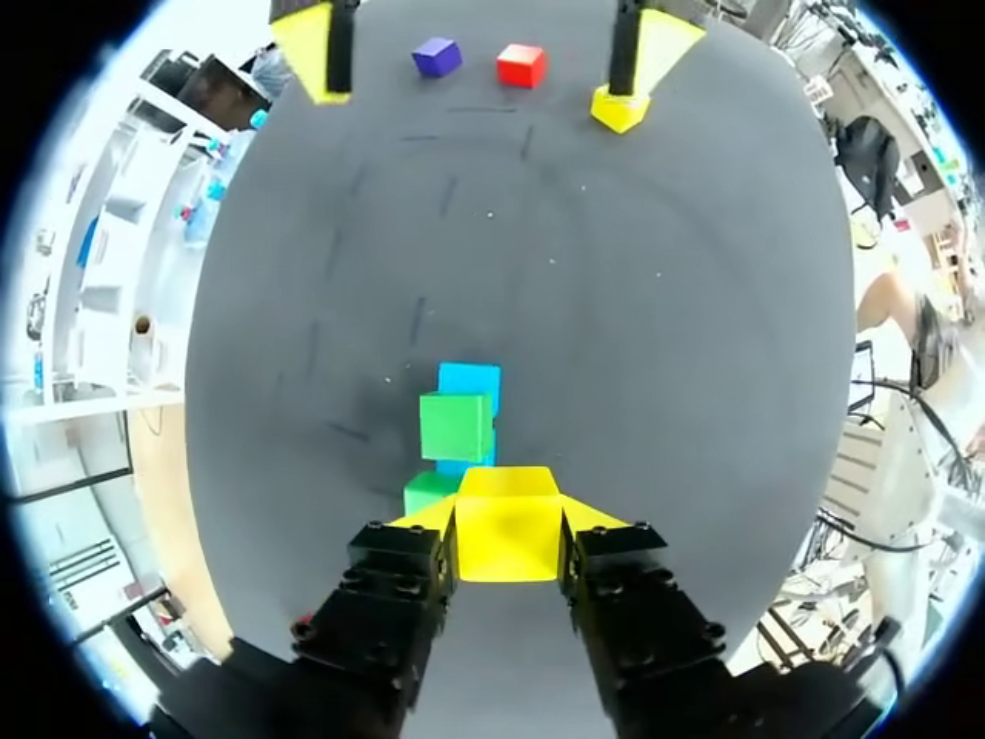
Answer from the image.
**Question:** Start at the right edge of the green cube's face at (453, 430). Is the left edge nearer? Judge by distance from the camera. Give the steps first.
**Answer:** Normal (right, down, forward): (-0.13, 0.02, -0.99)
Result: No.

